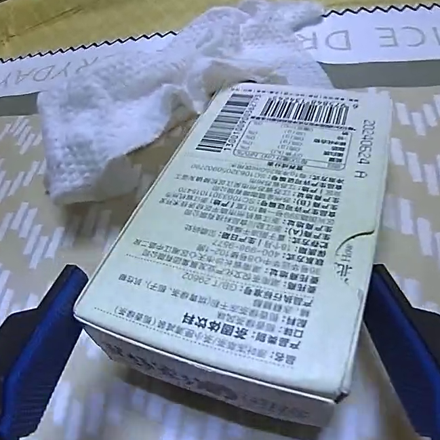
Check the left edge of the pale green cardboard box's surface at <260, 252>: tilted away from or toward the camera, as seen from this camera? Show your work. Normal (right, down, forward): x=-0.18, y=-0.66, z=-0.73
Result: Away.
